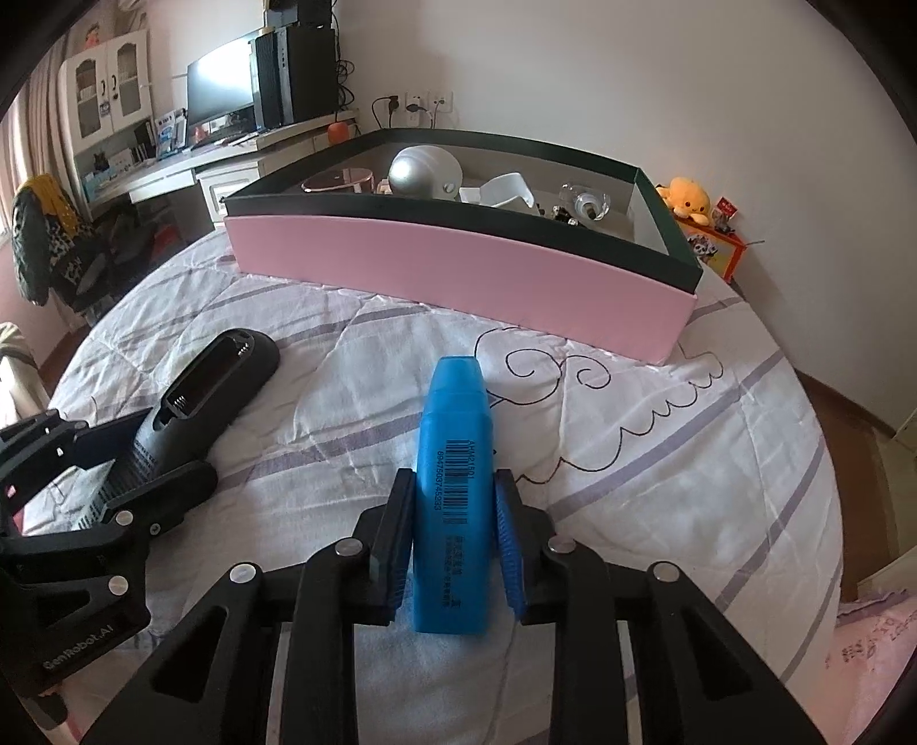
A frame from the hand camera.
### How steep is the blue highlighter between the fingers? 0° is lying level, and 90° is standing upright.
7 degrees

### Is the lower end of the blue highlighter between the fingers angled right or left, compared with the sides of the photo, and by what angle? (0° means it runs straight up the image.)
2 degrees left

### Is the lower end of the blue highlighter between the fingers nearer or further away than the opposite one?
Nearer

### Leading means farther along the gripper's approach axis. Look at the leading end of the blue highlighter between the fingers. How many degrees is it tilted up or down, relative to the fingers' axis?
43 degrees up

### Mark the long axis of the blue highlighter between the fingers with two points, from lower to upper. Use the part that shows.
(448, 635) and (456, 355)

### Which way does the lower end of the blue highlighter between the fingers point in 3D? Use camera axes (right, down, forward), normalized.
x=-0.02, y=0.82, z=-0.57

